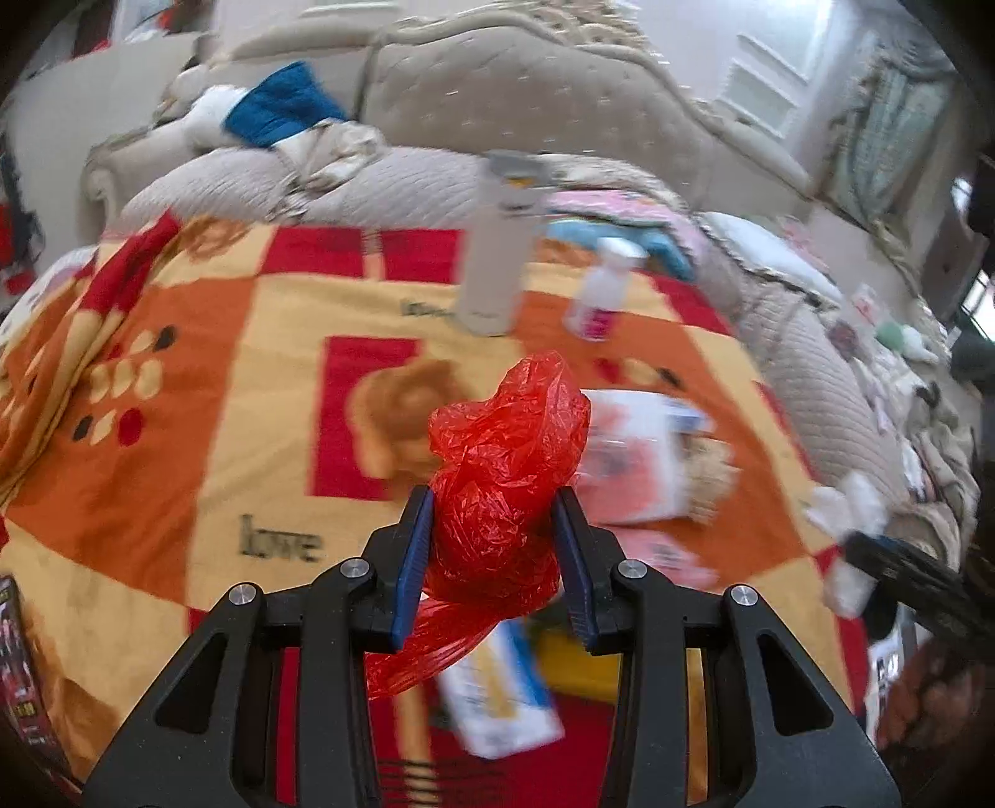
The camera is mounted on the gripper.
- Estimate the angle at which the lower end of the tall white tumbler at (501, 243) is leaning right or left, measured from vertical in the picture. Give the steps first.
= Ends: lower (477, 334); upper (525, 152)
Result: left by 15 degrees
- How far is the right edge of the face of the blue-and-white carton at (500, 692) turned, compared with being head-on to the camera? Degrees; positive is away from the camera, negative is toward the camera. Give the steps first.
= Normal (right, down, forward): [0.06, -0.67, -0.74]
Result: 4
